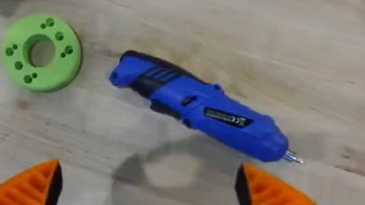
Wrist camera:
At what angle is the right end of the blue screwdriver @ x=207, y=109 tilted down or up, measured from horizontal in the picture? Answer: 30 degrees down
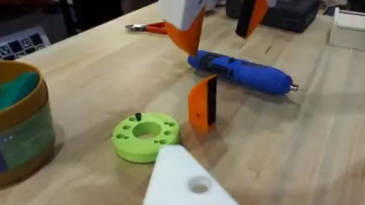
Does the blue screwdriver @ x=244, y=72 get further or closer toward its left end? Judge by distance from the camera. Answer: further
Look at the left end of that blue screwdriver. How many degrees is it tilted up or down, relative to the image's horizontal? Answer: 17 degrees up
